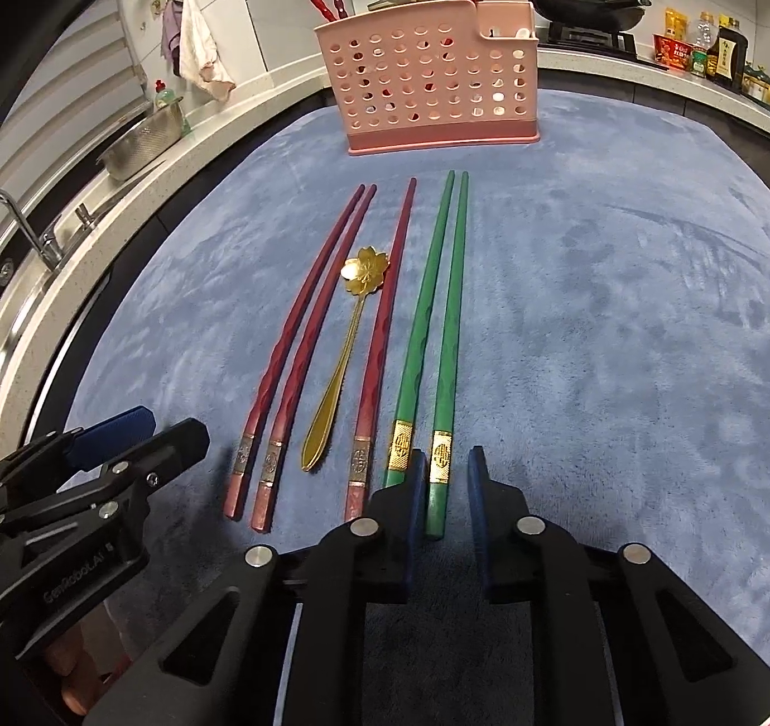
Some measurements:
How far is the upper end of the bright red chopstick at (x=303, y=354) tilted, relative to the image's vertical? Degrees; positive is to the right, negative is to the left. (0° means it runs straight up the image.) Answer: 18
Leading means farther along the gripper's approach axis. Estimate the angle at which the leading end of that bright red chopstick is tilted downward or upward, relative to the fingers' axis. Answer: up by 46 degrees
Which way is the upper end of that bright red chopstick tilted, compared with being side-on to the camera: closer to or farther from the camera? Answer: farther
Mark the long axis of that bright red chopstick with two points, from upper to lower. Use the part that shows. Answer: (x=375, y=185) and (x=259, y=531)
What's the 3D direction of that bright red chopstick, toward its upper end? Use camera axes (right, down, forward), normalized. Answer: [0.17, -0.85, 0.50]
